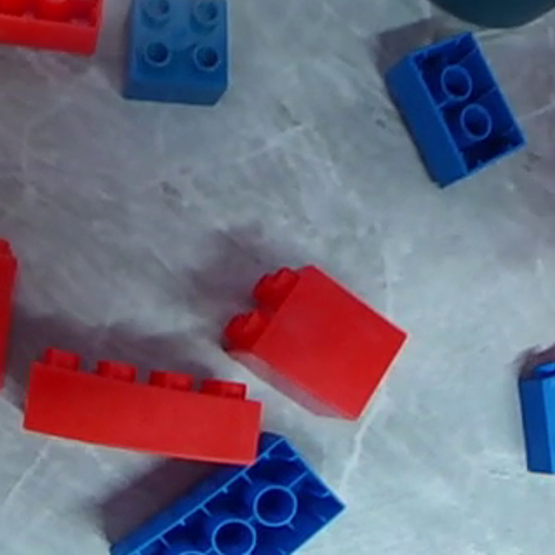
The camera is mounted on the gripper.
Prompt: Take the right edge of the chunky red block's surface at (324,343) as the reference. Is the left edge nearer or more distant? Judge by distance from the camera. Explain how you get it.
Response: Normal (right, down, forward): x=0.30, y=-0.10, z=-0.95
Result: nearer

